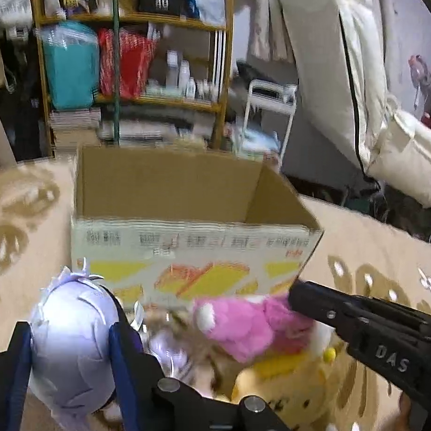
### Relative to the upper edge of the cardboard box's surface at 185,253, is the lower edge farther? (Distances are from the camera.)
yes

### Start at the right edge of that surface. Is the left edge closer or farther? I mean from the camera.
closer

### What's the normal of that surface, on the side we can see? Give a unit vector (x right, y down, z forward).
x=0.31, y=0.62, z=-0.72

